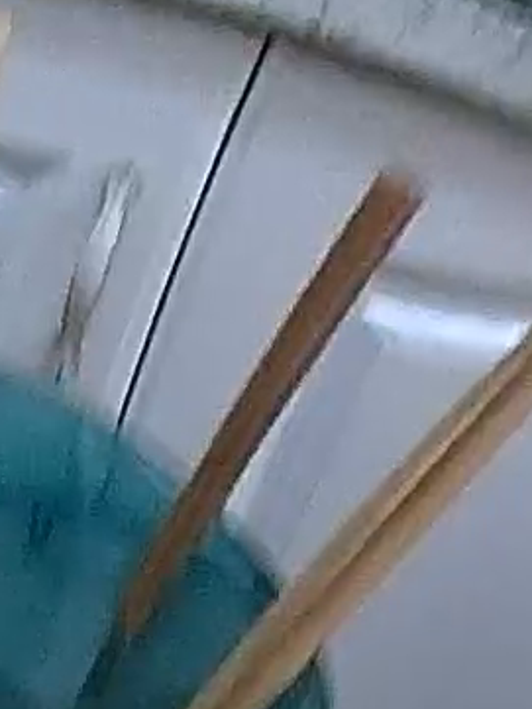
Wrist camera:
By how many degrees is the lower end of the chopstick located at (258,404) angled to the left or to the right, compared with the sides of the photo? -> 32 degrees to the left
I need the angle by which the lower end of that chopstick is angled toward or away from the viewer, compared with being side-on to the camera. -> 3 degrees away from the viewer
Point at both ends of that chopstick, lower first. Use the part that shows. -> (118,638) and (410,179)
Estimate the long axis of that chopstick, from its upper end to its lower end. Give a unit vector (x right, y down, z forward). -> [-0.52, 0.86, 0.02]
